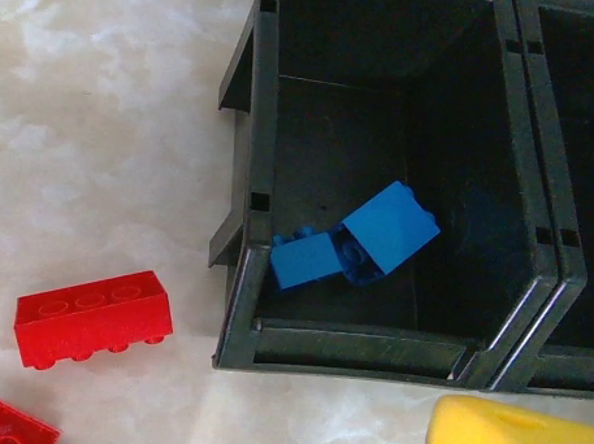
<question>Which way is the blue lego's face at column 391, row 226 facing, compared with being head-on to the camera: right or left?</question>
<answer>Right</answer>
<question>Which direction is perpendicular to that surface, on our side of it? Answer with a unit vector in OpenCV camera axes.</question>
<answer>(0.32, -0.34, -0.88)</answer>
